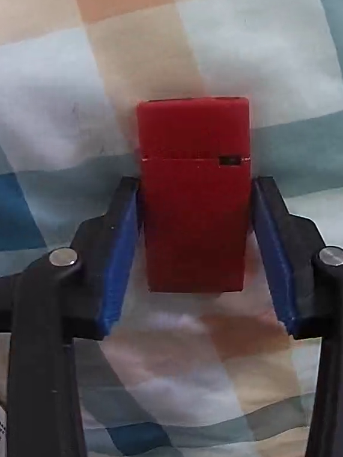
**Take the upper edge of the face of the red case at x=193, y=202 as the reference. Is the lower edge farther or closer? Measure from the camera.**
Farther.

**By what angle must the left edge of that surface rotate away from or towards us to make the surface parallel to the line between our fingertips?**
Turn it 1 deg towards us.

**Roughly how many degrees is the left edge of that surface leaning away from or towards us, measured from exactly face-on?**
0 deg.

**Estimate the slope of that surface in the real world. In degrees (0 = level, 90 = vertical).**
3 deg.

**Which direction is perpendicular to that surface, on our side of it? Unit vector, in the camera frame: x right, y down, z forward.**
(-0.06, 0.44, -0.90)

